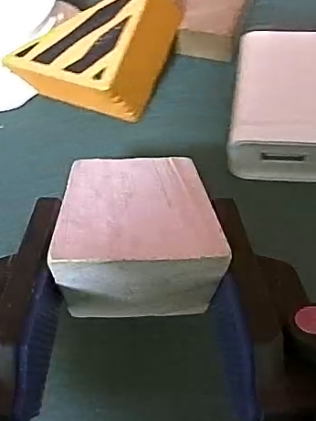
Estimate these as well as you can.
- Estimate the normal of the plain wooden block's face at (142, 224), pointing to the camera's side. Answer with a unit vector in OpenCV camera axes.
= [0.00, -0.86, -0.52]
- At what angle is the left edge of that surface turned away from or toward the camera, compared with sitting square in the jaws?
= away from the camera by 1 deg
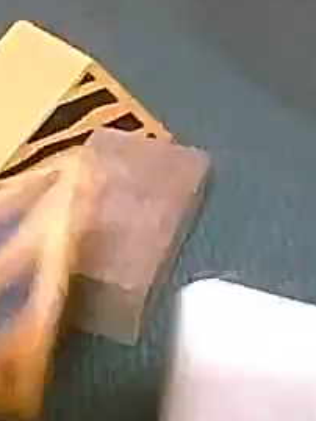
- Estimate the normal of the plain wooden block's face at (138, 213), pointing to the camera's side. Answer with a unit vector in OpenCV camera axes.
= [0.21, -0.80, -0.56]
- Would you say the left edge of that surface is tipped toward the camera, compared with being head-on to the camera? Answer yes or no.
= yes
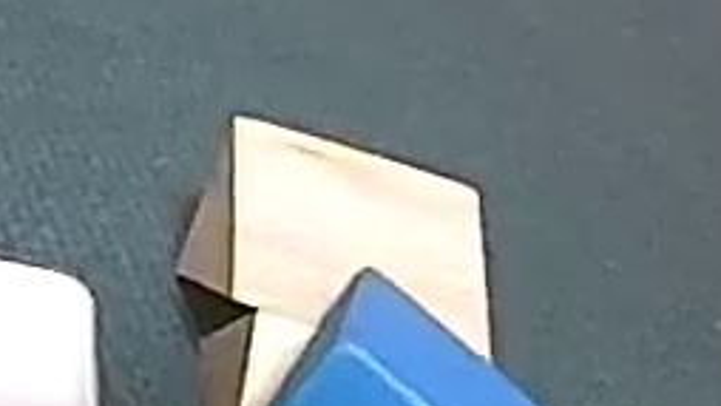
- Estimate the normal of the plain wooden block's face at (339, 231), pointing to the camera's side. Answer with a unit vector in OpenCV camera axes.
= [0.35, -0.67, -0.65]
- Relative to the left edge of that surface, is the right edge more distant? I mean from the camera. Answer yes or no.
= yes
